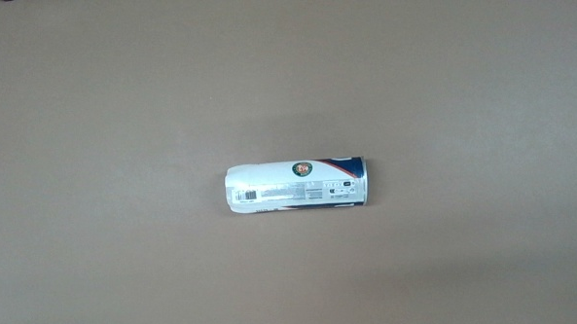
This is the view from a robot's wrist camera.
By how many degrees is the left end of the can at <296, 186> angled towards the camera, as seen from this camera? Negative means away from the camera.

-4

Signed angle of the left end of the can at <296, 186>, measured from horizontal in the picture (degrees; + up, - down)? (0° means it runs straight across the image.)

-3

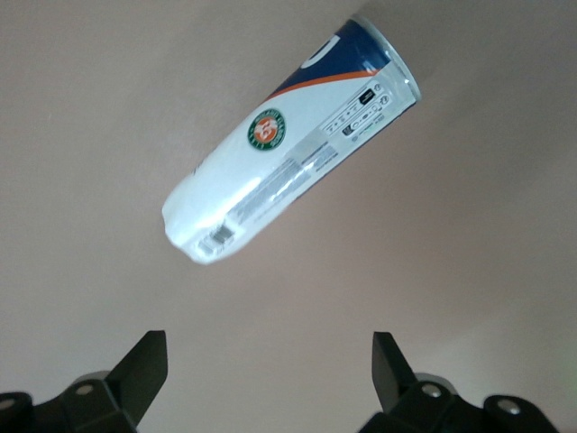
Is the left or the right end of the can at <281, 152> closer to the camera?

the right end

